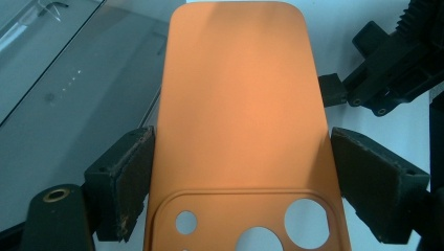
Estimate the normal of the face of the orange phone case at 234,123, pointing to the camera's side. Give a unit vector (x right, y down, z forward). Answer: (0.01, -0.40, -0.92)
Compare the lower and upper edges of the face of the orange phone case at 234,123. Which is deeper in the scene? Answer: upper
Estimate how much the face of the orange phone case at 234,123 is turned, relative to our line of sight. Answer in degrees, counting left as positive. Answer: -4
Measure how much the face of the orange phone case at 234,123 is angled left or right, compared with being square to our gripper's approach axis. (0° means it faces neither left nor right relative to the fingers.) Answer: right by 1 degree
